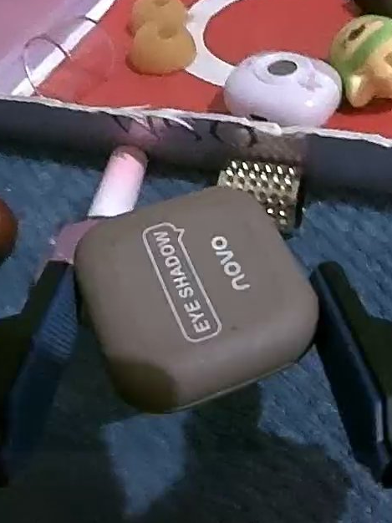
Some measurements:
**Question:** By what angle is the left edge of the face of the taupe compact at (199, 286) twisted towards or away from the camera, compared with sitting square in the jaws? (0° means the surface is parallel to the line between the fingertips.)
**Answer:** 1 degree away from the camera.

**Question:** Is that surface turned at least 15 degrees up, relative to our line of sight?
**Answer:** Yep.

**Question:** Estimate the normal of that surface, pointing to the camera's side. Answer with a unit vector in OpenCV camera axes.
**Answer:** [-0.01, -0.47, -0.88]

